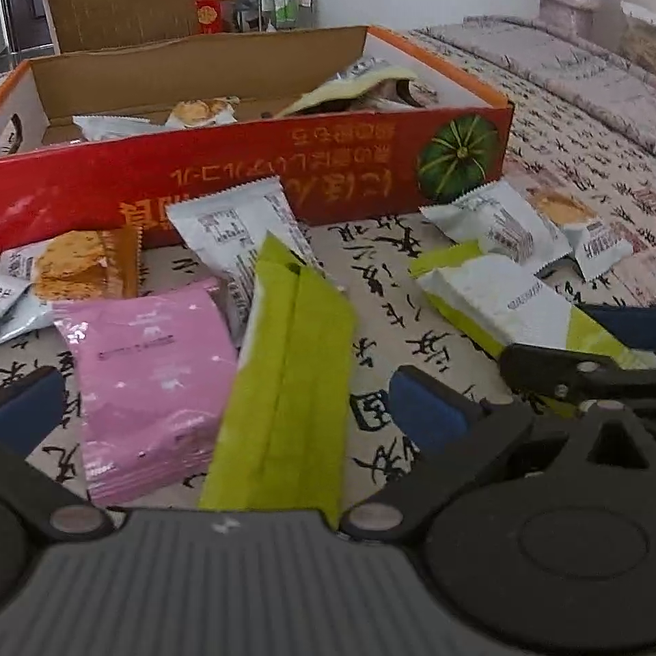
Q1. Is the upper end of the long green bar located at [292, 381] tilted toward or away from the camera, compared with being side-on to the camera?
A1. away from the camera

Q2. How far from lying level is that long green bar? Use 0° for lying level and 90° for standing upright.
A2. 1°

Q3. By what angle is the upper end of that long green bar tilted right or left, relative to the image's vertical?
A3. 7° right

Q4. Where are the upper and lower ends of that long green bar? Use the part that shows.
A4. [306, 240] and [273, 520]

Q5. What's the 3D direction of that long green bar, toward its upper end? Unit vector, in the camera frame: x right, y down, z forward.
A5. x=0.03, y=-0.70, z=0.71

